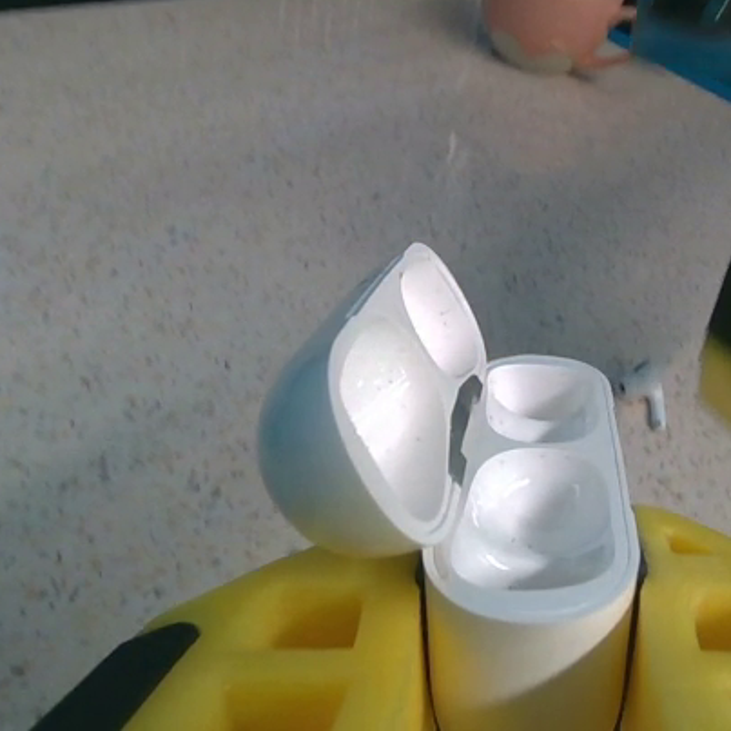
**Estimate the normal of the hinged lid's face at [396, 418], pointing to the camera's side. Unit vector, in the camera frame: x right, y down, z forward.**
(0.82, -0.41, -0.39)

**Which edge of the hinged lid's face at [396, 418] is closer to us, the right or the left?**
Left

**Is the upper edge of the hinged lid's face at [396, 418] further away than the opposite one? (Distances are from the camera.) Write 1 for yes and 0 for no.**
1

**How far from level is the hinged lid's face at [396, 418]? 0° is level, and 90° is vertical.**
50 degrees

